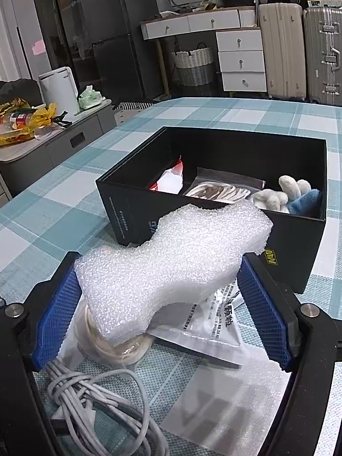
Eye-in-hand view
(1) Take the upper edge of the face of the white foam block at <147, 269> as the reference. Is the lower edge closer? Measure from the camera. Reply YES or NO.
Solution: YES
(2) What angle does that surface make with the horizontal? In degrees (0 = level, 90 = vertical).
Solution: 18 degrees.
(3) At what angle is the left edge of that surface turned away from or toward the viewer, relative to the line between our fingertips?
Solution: Away from the viewer by 1 degree.
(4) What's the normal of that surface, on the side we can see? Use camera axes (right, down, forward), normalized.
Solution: [0.01, -0.55, -0.83]
